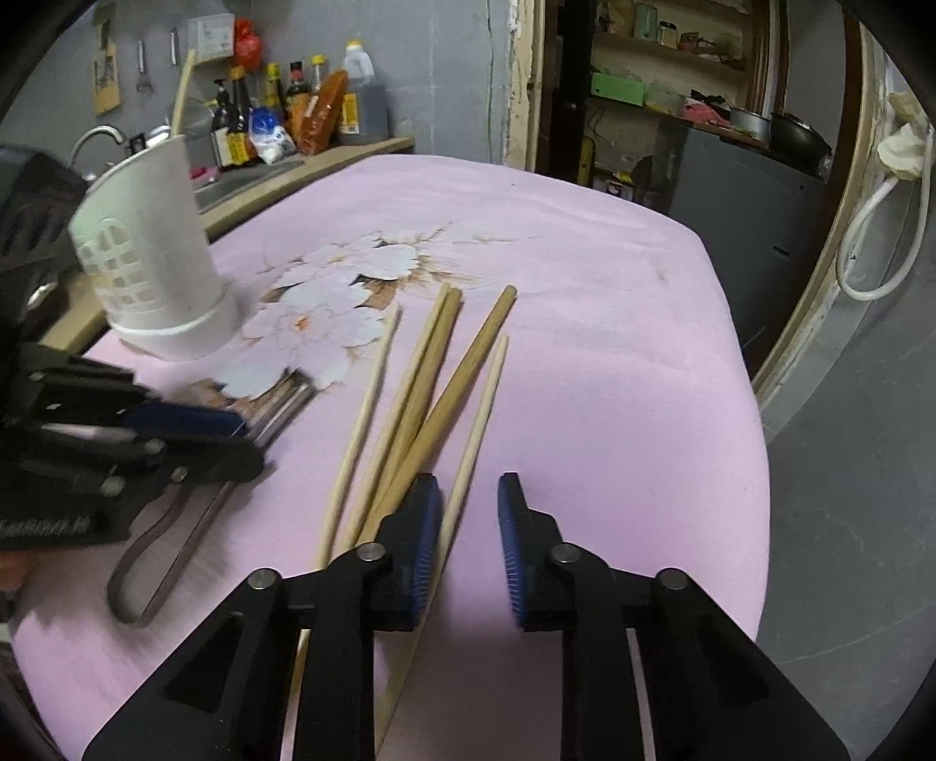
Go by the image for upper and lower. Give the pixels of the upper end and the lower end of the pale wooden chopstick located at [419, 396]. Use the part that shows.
[460, 290] and [380, 504]

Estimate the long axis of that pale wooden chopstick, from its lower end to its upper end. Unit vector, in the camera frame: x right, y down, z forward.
x=0.20, y=-0.73, z=0.65

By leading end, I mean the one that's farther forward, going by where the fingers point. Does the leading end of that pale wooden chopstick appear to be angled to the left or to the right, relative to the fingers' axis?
to the right

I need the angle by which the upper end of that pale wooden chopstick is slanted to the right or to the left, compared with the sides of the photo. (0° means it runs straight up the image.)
20° to the right

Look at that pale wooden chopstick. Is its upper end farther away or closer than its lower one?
farther away

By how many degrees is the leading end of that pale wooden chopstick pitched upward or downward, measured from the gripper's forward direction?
35° upward

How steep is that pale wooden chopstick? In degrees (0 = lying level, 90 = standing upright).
0°

